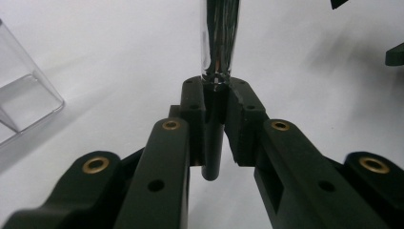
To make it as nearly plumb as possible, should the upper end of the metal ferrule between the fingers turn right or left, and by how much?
Turn it right by 11°
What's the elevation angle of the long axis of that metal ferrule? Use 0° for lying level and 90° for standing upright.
63°
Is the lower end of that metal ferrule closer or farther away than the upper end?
Farther away
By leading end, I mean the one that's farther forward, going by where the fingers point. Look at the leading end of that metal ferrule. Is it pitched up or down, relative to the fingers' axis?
Down
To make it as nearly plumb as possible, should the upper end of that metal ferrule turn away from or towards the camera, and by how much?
Turn it towards the camera by 25°
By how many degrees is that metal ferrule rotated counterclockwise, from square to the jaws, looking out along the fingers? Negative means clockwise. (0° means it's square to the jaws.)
0
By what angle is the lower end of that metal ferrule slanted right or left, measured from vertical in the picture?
Left by 2°
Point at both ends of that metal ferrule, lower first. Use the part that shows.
(215, 90) and (219, 0)
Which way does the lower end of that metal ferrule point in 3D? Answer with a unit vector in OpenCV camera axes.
x=0.00, y=0.84, z=0.54
